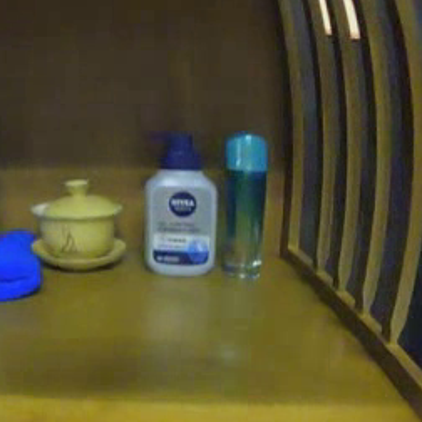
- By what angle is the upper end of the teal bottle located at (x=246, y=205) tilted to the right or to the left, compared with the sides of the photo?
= To the right by 1°
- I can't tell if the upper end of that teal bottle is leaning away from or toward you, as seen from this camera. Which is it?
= Toward me
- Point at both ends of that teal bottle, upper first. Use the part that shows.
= (x=245, y=133) and (x=242, y=278)
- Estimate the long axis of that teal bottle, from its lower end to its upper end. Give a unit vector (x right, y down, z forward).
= x=0.03, y=-0.97, z=-0.24
